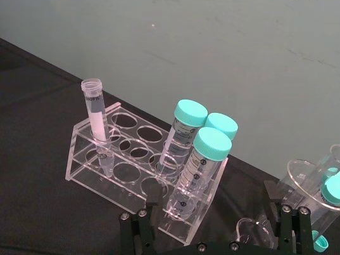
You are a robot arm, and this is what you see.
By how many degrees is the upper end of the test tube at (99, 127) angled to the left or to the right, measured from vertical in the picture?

12° left

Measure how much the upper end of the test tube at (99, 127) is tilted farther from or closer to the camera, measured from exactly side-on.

29° closer

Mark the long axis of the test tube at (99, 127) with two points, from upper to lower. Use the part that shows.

(89, 78) and (109, 177)

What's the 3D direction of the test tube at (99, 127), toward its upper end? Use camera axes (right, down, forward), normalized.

x=-0.06, y=-0.86, z=-0.50

